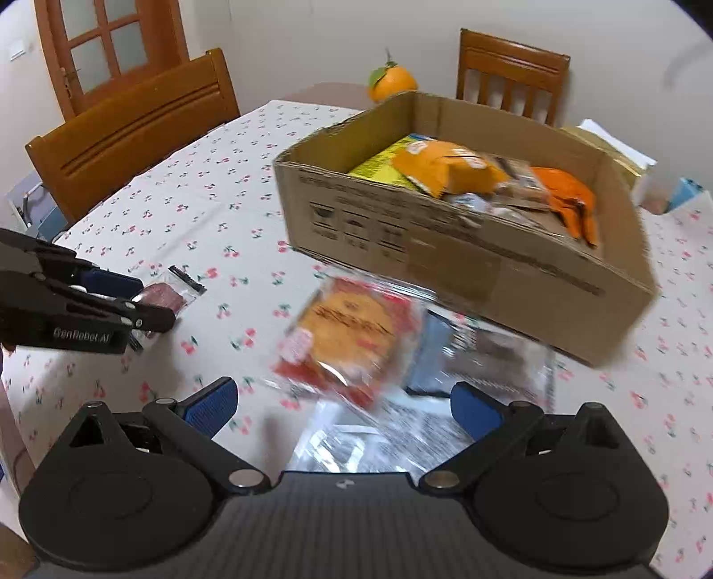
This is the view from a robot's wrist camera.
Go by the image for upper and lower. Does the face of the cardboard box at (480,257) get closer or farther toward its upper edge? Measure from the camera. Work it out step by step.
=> Normal (right, down, forward): [-0.47, 0.67, -0.58]
Result: Closer.
